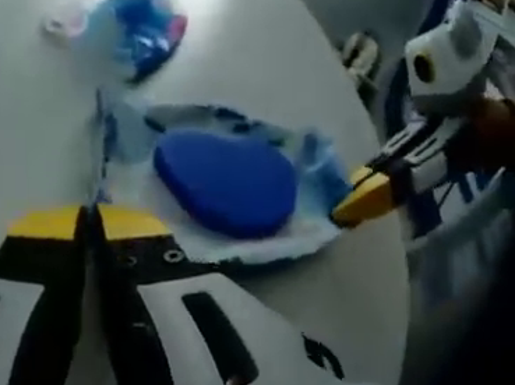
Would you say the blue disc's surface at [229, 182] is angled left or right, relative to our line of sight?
right

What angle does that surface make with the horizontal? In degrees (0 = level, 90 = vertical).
4 deg

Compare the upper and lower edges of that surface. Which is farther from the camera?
the upper edge

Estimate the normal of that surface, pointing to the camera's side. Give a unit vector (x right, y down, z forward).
(0.56, -0.57, -0.60)

